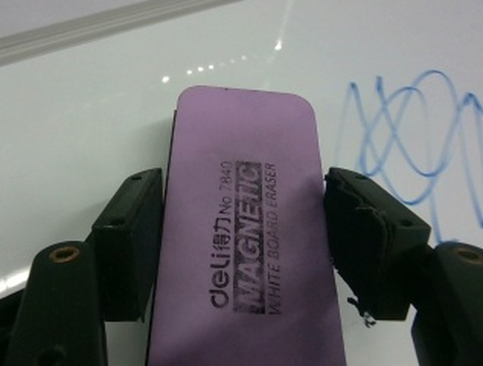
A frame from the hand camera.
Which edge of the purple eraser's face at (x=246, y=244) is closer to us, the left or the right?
Left.

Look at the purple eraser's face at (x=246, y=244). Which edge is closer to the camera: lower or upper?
Lower.

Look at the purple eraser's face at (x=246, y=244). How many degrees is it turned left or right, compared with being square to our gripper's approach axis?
Right by 5 deg.

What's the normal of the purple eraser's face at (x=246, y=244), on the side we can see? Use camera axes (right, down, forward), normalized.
x=0.13, y=-0.45, z=-0.88

